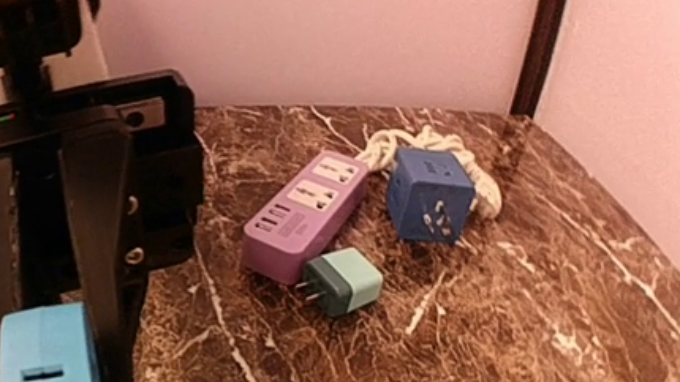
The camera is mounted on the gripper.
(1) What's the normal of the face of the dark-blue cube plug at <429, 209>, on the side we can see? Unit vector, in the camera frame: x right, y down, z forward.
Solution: x=0.13, y=0.52, z=-0.84
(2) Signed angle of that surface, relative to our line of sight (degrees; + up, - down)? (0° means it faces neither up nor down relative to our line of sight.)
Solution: -35
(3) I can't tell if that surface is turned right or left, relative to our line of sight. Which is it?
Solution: right
